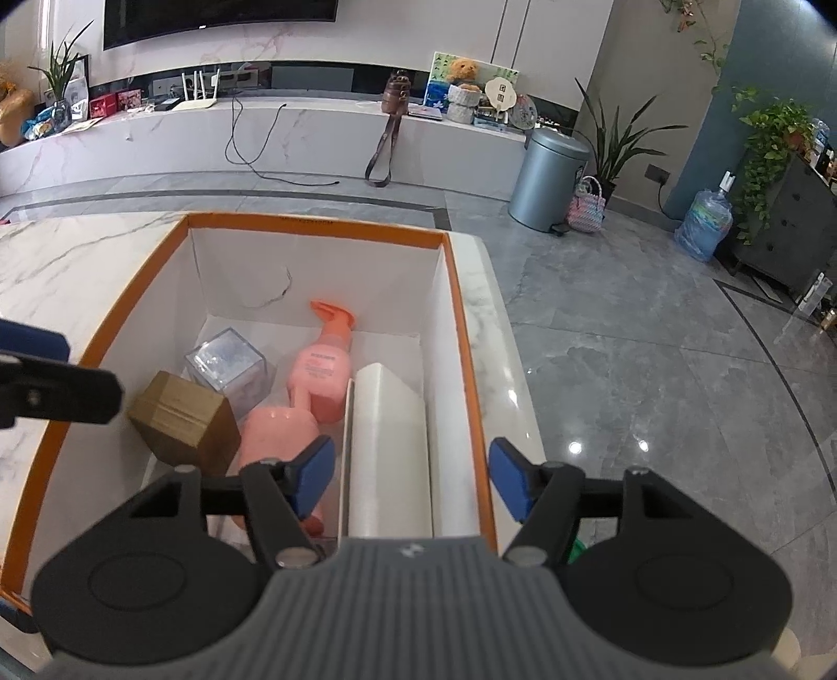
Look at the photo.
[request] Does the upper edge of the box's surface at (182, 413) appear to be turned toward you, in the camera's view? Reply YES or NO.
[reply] NO
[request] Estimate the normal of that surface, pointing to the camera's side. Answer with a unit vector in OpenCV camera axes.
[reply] [0.18, -0.69, -0.70]
